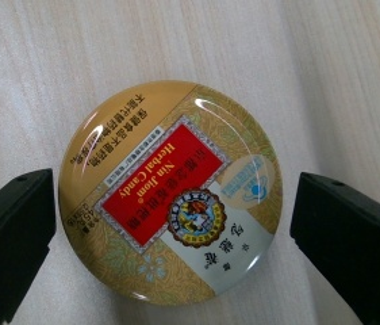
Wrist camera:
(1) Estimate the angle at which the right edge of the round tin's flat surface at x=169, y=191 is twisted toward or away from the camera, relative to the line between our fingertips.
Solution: 0 deg
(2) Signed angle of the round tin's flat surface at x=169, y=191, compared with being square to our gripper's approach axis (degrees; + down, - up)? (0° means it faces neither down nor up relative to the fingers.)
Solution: -21
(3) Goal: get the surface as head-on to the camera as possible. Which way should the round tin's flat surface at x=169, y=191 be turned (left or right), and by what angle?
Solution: Turn it left by 5 deg
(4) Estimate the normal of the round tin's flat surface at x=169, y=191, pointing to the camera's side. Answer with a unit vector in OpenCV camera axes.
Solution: (0.16, -0.05, -0.99)
